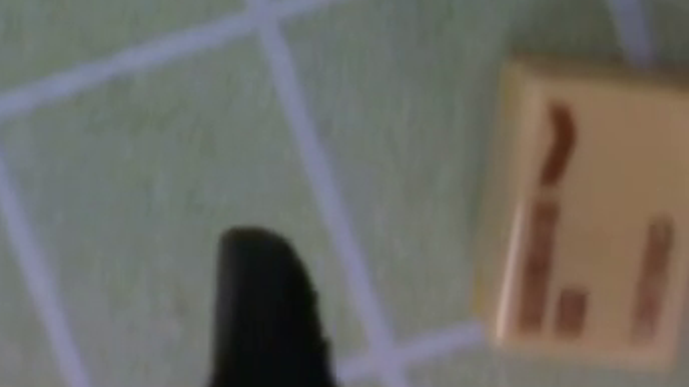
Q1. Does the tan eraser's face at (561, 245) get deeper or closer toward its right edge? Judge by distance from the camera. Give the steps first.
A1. Normal (right, down, forward): x=0.09, y=0.32, z=-0.94
Result: deeper

